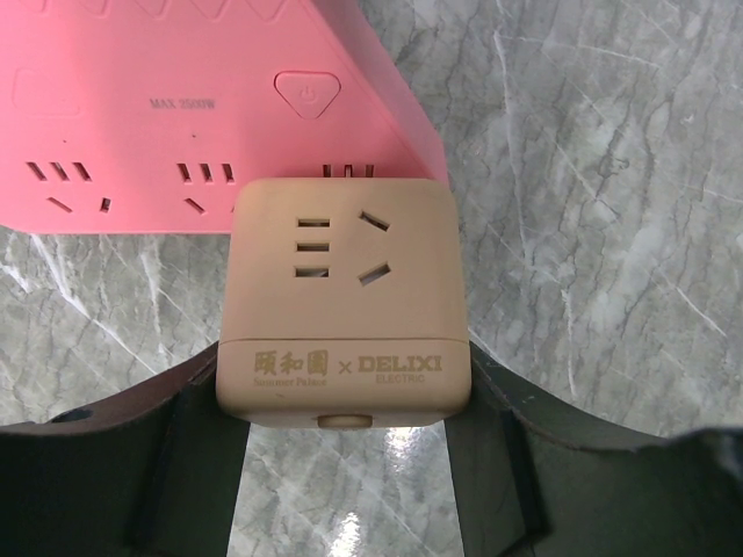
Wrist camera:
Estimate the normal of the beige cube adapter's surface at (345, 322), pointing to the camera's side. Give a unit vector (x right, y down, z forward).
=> x=0.04, y=-0.32, z=-0.95
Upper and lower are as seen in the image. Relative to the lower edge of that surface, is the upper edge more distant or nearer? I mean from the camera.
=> more distant
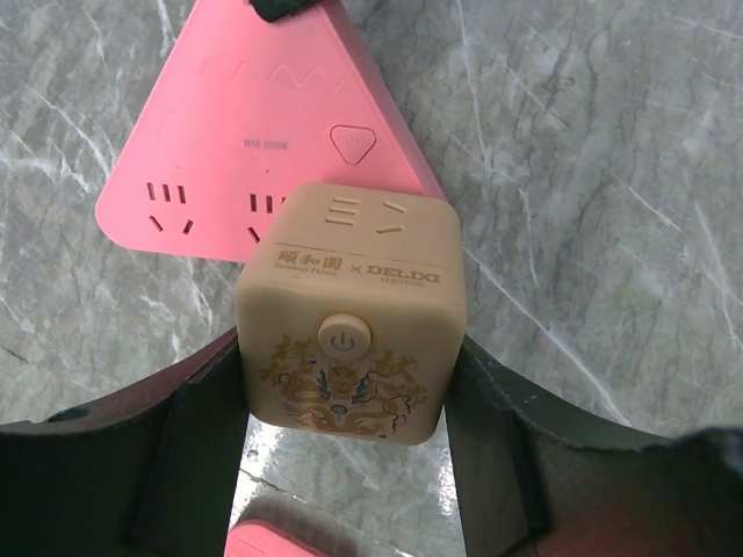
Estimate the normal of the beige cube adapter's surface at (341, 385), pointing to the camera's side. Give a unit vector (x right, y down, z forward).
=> x=-0.08, y=0.54, z=-0.84
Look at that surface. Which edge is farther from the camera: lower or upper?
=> the lower edge
